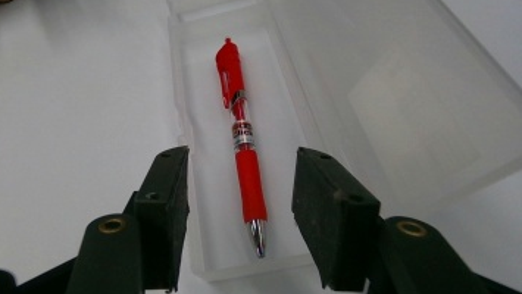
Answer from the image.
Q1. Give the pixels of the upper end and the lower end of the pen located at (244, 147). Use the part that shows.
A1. (224, 39) and (263, 256)

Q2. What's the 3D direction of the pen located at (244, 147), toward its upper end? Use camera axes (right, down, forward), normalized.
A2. [-0.17, -0.84, 0.51]

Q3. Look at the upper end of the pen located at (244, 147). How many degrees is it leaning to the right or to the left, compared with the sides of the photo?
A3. 10 deg to the left.

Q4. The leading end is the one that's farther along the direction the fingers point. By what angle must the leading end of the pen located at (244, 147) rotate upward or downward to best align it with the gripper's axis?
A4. Turn it 40 deg downward.

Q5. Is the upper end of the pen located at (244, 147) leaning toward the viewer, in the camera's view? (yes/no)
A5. No.

